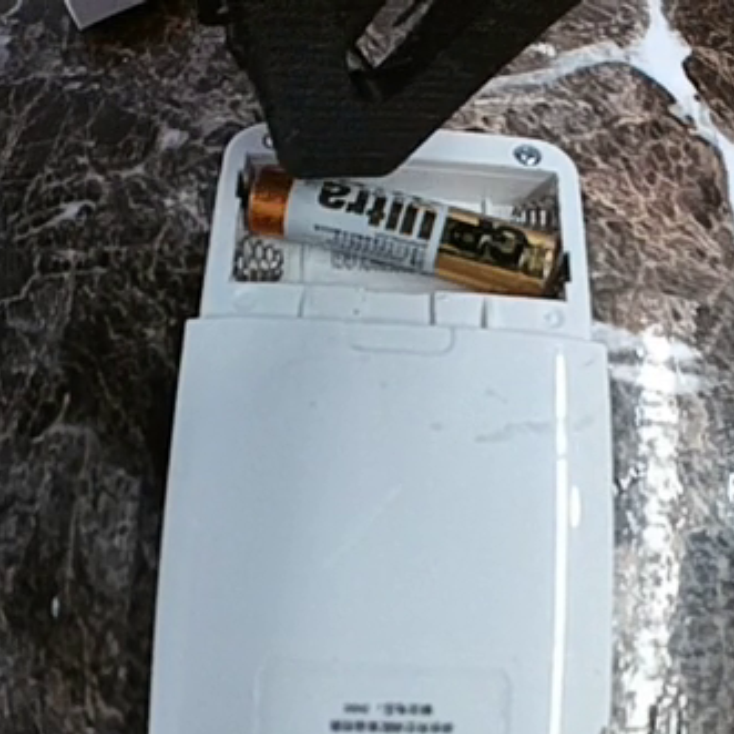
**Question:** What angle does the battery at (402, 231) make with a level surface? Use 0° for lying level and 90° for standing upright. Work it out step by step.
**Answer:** Ends: right (564, 274); left (238, 197)
Axis, left to right (right, down, forward): [0.96, 0.25, -0.13]
Up: [0.02, -0.37, -0.93]
Result: 3°

